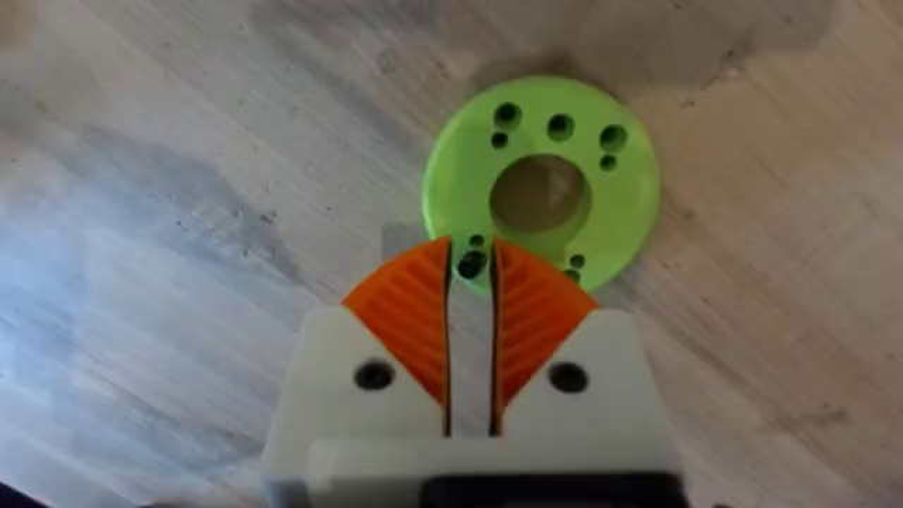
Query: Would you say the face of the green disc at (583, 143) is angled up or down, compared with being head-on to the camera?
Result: Down.
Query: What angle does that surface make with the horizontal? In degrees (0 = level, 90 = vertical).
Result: 2°.
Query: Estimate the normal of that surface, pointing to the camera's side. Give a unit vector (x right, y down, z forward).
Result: (-0.01, 0.38, -0.92)
